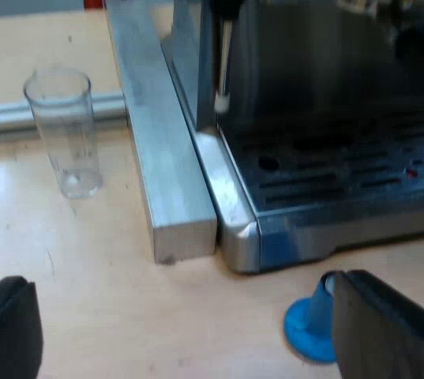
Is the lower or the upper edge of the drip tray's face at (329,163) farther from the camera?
Upper.

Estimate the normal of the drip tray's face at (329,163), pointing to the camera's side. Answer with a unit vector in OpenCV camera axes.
x=0.06, y=-0.68, z=-0.73

